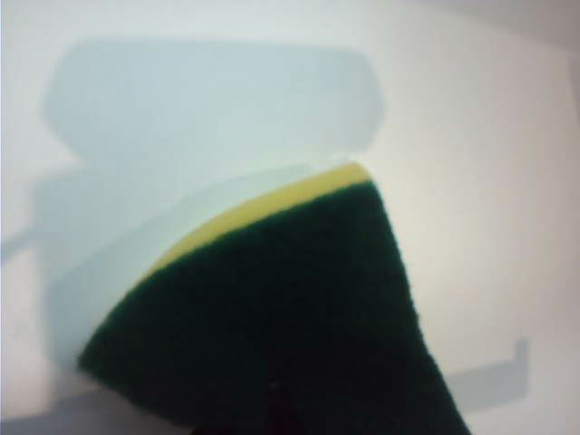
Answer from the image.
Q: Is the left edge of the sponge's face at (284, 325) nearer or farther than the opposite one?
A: nearer
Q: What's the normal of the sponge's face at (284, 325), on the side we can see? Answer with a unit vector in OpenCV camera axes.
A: (0.26, -0.01, -0.97)
